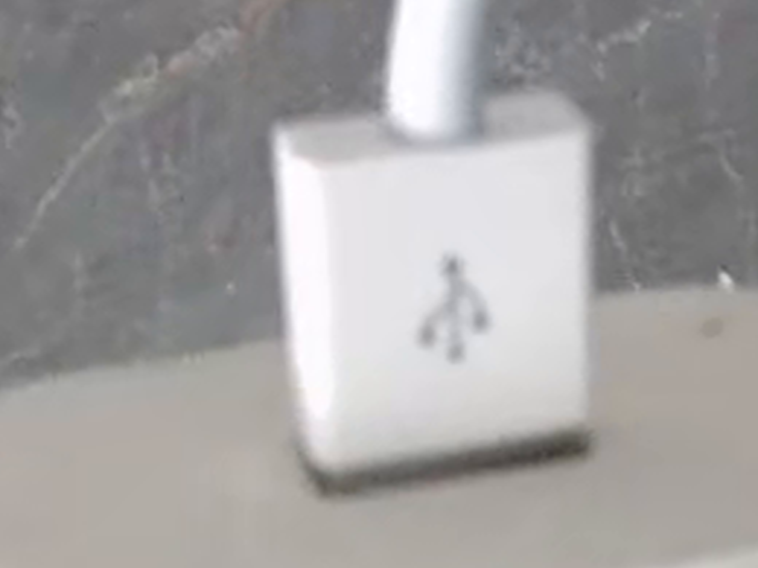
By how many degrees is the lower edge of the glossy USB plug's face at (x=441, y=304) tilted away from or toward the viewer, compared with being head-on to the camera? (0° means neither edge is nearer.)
9 degrees away
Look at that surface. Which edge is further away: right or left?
right
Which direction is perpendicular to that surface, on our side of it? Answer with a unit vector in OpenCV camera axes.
x=0.21, y=0.14, z=-0.97
